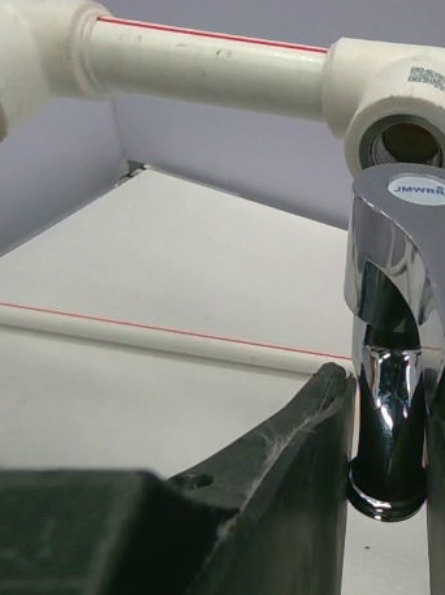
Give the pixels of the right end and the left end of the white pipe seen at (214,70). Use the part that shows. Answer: (326,88) and (88,49)
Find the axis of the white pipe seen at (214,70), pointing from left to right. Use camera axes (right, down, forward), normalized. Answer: x=0.91, y=0.19, z=-0.36
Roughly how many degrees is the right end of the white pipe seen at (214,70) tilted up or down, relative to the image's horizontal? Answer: down by 9°
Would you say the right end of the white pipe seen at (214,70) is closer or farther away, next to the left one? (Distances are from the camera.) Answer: closer
